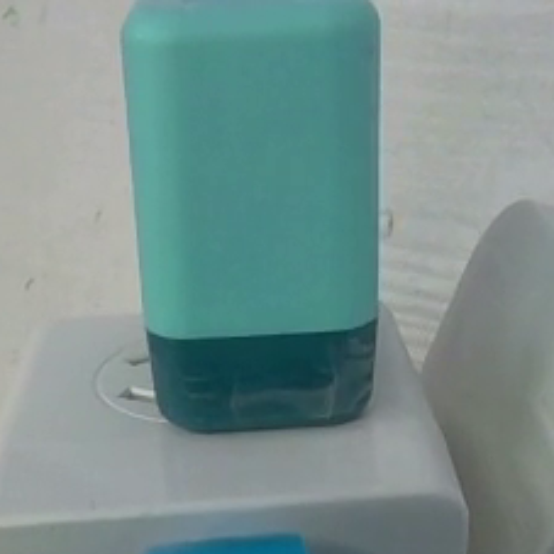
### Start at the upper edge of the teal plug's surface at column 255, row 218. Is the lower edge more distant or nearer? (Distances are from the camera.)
more distant

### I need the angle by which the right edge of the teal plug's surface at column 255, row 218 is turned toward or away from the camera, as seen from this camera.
away from the camera by 1°

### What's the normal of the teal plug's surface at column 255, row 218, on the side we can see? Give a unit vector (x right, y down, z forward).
(0.04, 0.26, -0.97)

